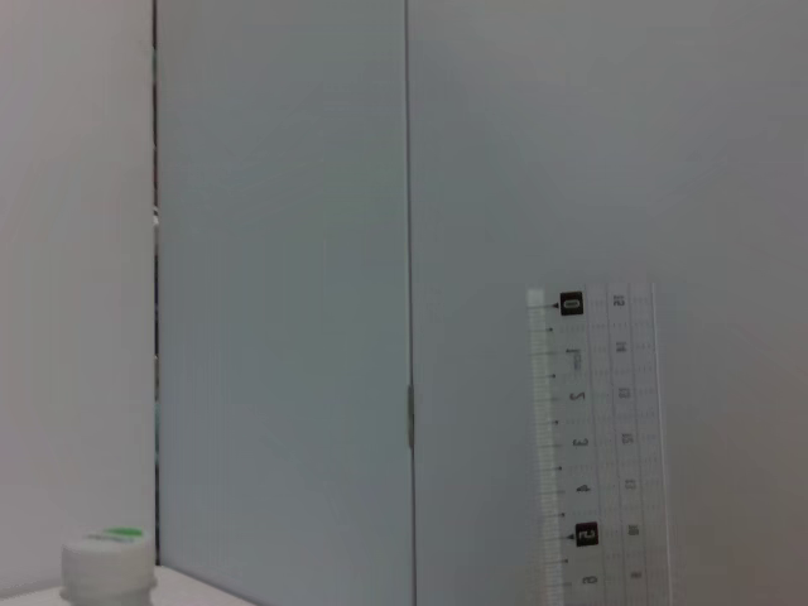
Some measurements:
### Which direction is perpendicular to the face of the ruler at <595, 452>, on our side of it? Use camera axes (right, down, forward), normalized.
x=-0.71, y=0.00, z=-0.71

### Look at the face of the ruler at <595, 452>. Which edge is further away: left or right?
left

